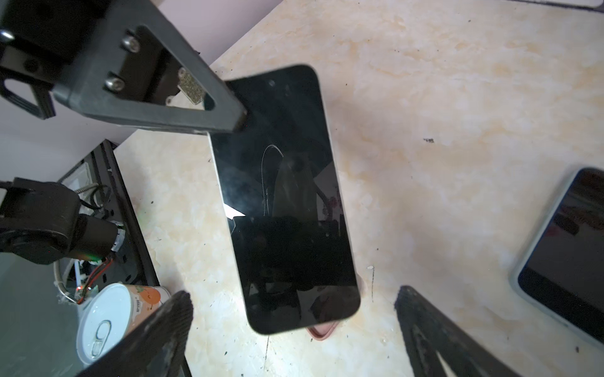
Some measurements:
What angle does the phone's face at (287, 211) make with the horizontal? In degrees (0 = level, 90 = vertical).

33°

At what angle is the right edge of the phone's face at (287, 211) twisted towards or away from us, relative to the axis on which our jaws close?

3° towards us

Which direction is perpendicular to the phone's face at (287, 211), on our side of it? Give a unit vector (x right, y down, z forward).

x=0.00, y=0.07, z=-1.00

